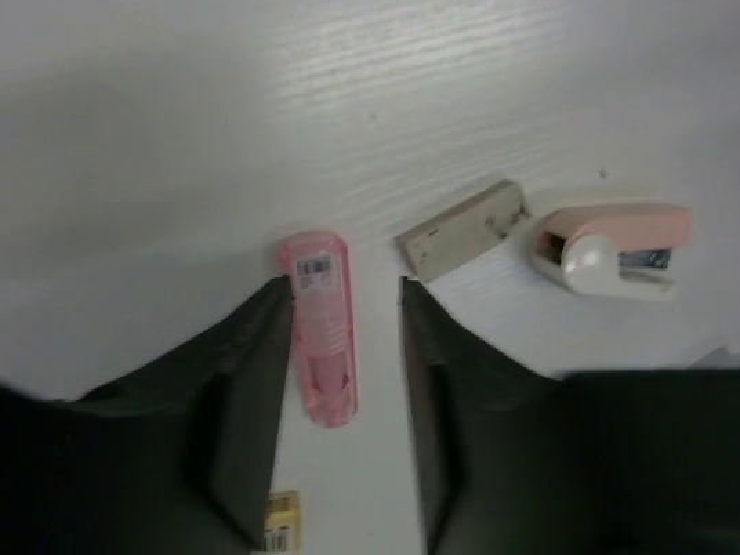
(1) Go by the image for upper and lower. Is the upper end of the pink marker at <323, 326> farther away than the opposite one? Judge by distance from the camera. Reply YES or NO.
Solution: NO
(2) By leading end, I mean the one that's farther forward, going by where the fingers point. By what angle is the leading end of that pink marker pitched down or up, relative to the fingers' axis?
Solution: up by 54 deg
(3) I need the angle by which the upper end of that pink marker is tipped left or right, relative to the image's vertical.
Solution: left by 6 deg
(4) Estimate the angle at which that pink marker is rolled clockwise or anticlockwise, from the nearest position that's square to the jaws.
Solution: anticlockwise by 4 deg
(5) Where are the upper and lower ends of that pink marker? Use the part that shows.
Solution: <314, 230> and <333, 427>
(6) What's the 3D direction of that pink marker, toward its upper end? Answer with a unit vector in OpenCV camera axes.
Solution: x=-0.07, y=-0.94, z=-0.34
